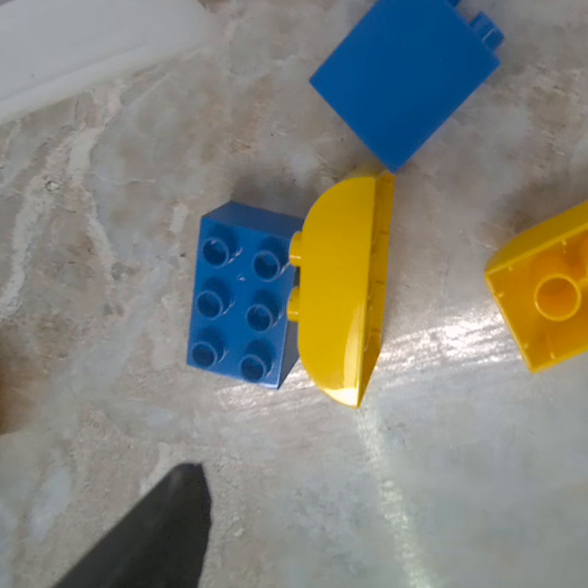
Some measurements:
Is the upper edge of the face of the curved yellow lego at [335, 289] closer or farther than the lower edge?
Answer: Closer.
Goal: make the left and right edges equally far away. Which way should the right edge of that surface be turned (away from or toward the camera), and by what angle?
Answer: Turn it away from the camera by 19°.
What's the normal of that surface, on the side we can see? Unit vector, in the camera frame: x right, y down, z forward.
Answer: [-0.37, 0.31, -0.87]
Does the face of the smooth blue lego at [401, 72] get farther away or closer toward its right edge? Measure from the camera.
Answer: Closer.
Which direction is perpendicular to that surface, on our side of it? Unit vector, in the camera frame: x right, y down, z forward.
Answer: [-0.35, 0.38, -0.86]
